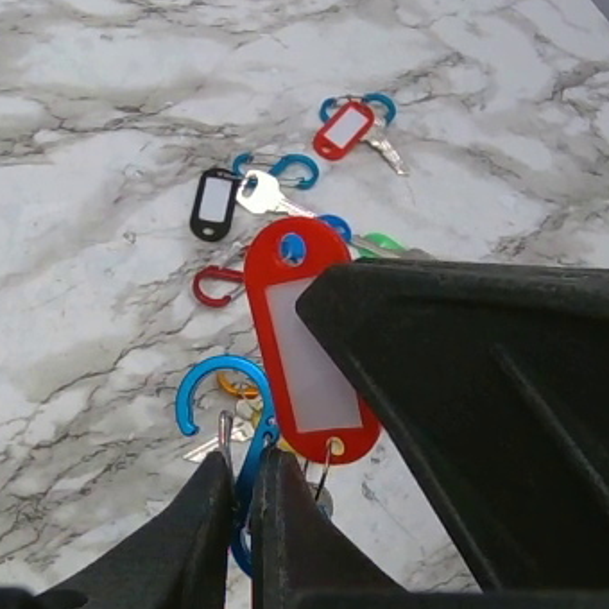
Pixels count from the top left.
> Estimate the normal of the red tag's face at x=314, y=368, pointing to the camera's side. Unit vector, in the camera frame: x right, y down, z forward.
[-0.25, 0.14, -0.96]
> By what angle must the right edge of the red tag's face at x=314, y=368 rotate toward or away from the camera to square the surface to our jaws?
turn it 17° away from the camera
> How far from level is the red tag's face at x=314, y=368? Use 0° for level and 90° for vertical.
52°
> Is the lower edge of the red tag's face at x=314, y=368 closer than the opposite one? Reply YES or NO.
NO
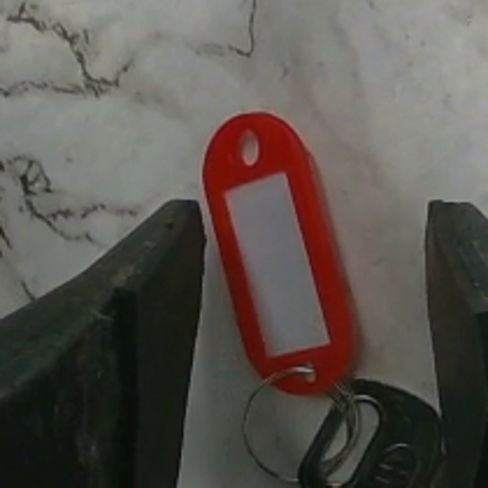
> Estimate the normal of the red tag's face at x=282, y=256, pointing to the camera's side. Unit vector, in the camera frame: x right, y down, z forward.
[-0.52, 0.11, -0.85]
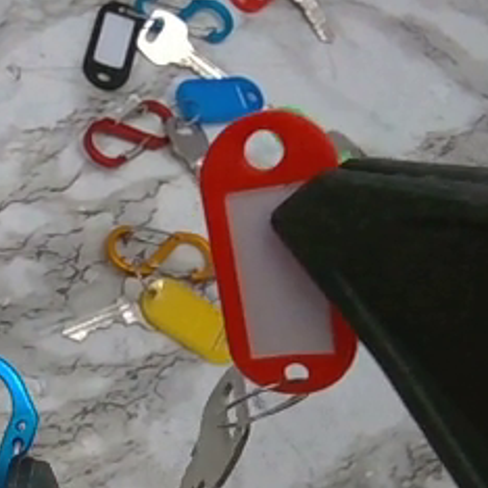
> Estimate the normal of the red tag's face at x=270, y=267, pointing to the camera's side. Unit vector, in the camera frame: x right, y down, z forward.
[-0.15, 0.26, -0.95]
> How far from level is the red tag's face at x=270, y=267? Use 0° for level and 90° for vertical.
58°
